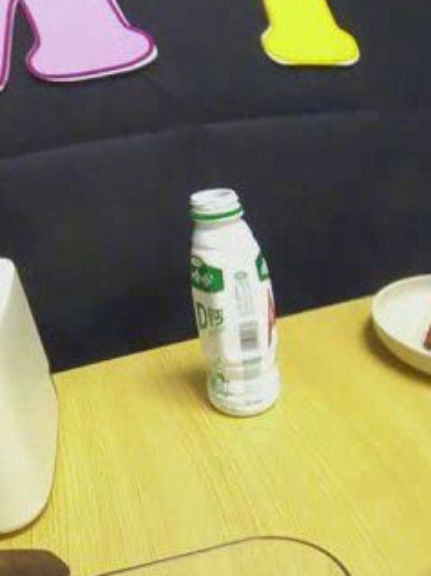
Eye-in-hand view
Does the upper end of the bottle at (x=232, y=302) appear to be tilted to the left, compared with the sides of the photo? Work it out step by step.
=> Ends: upper (x=210, y=189); lower (x=244, y=417)
Result: Yep.
